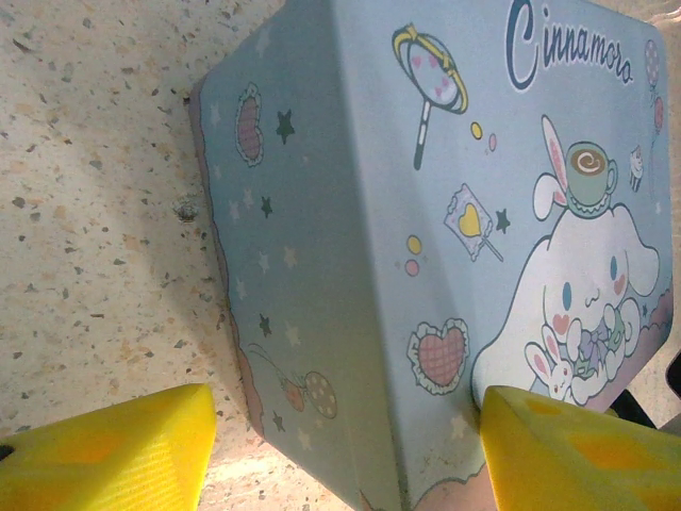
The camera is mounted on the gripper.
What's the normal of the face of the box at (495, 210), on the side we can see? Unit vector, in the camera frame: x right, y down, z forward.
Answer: (0.59, 0.03, -0.80)
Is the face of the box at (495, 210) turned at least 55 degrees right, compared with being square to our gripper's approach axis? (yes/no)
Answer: no
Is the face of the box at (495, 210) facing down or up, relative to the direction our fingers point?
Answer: up
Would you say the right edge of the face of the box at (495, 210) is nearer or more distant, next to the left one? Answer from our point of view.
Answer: more distant
